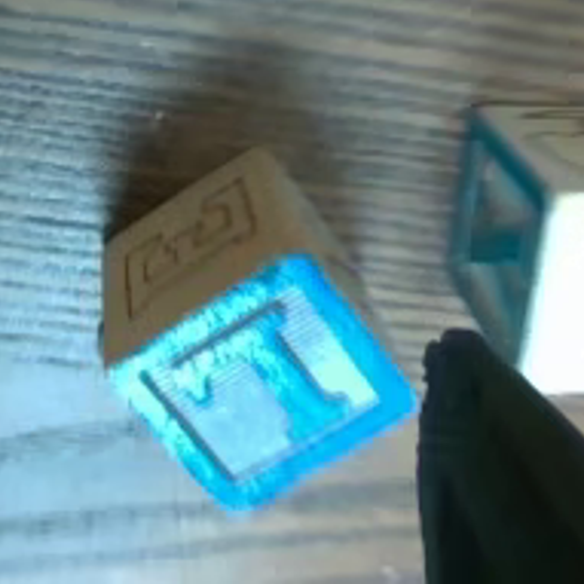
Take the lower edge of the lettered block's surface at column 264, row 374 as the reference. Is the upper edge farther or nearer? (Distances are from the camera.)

Nearer.

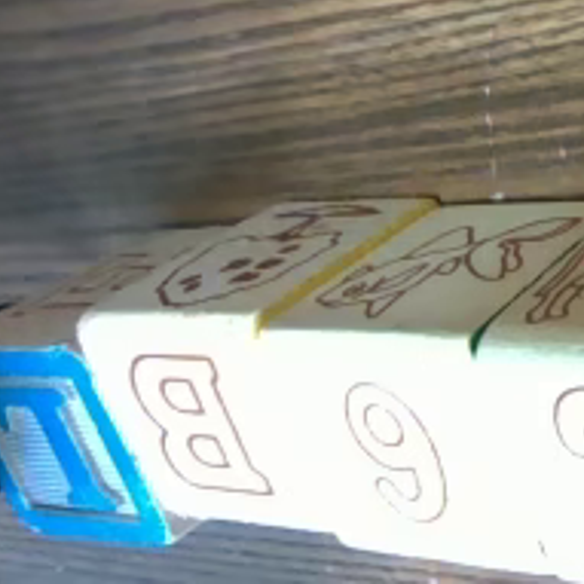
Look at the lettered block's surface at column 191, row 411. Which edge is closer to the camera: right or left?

The right edge.

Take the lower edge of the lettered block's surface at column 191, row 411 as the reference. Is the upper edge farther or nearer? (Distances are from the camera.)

Nearer.

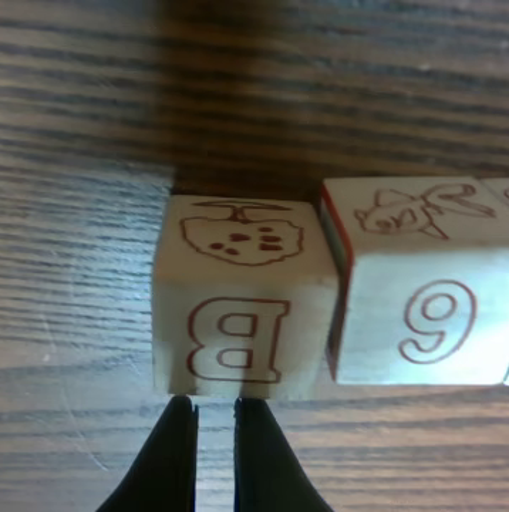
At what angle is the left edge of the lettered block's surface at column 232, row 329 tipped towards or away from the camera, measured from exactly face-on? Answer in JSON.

{"direction": "towards", "degrees": 3}

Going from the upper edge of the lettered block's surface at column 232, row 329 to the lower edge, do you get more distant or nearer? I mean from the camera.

More distant.

